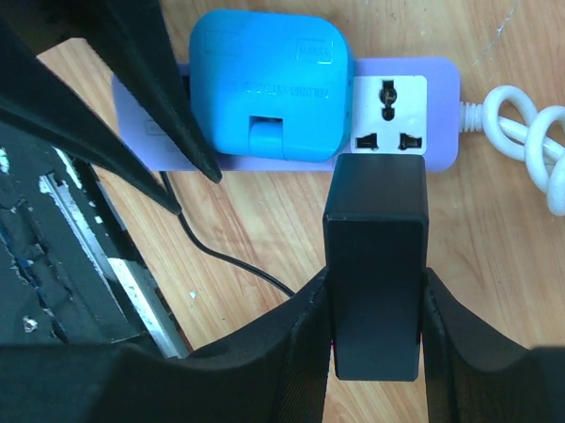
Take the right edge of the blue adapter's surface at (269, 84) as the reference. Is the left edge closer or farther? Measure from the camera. Farther.
